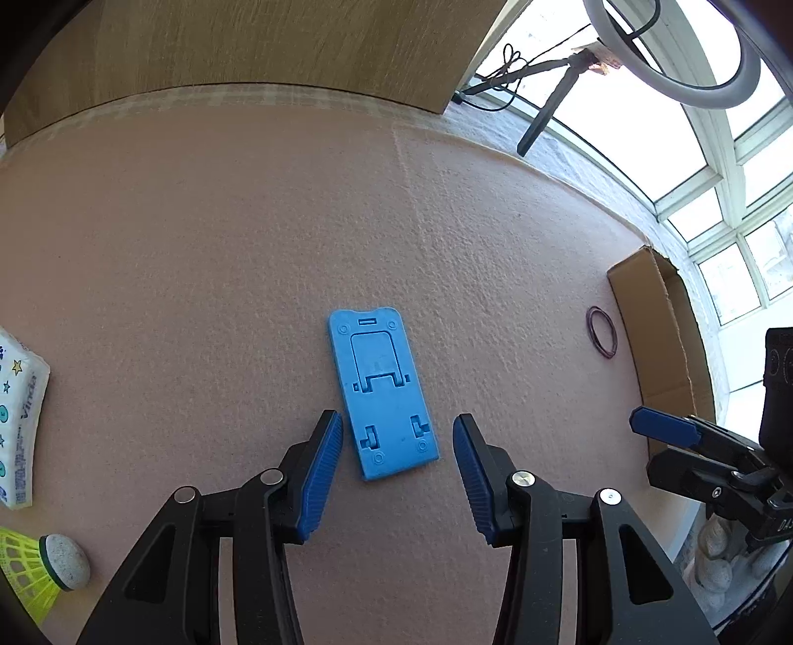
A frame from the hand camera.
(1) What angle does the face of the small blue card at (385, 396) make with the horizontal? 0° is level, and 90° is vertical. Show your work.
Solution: Normal (right, down, forward): [0.36, -0.40, -0.84]
Up: [0.38, -0.37, -0.85]
Result: 2°.
